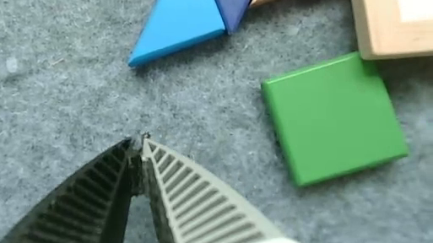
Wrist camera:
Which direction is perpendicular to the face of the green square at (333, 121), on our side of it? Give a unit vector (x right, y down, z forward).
x=0.07, y=-0.01, z=-1.00

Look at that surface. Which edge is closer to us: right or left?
The left edge

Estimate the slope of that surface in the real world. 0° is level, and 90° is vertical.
3°

